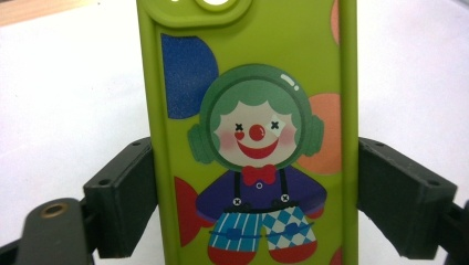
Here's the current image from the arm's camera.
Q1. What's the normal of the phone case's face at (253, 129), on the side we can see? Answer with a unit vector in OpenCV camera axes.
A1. [0.02, 0.13, -0.99]

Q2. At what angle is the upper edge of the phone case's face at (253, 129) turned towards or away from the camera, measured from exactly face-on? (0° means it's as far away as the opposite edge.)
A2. 7° towards.

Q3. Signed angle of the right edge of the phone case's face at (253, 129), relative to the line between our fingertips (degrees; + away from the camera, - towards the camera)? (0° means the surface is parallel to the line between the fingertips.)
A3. 1

